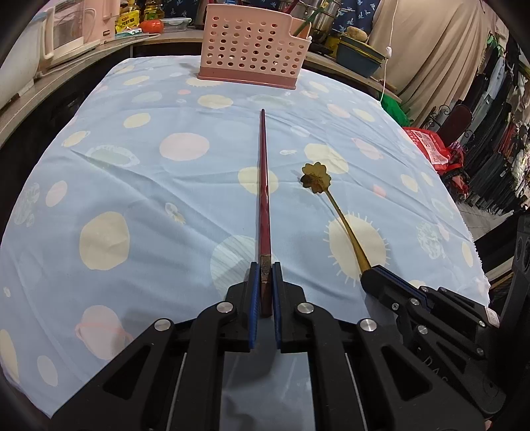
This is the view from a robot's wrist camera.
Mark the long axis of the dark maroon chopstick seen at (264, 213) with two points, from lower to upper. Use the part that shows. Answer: (266, 316) and (262, 109)
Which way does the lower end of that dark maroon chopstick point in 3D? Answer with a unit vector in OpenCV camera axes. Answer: x=0.02, y=0.82, z=-0.58
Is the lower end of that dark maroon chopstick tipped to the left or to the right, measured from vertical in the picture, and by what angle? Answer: 1 deg right
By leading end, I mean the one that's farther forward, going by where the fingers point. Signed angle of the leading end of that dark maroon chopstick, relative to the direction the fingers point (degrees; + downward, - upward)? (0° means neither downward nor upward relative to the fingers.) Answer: -39
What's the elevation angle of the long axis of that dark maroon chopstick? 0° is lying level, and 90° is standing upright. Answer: 1 deg
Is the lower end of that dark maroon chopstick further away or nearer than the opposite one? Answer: Nearer
